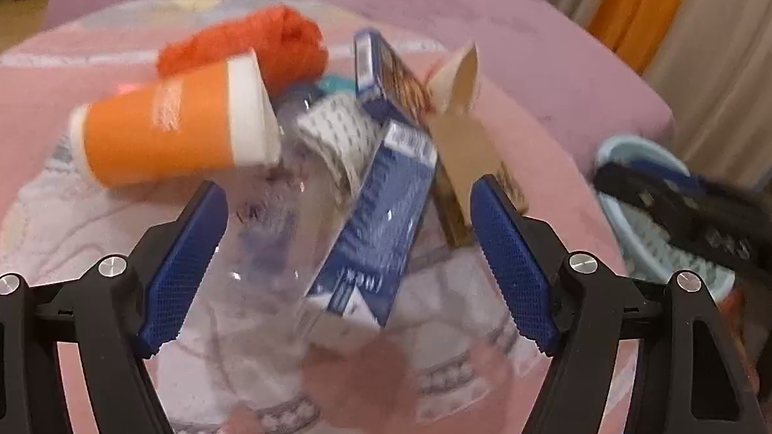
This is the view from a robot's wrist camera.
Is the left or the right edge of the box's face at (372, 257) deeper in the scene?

right

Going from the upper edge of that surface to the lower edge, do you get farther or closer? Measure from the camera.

closer

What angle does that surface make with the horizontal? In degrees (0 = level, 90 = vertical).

1°

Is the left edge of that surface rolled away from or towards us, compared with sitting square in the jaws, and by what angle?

towards by 13°

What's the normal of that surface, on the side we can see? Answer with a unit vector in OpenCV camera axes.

[0.31, -0.51, -0.80]

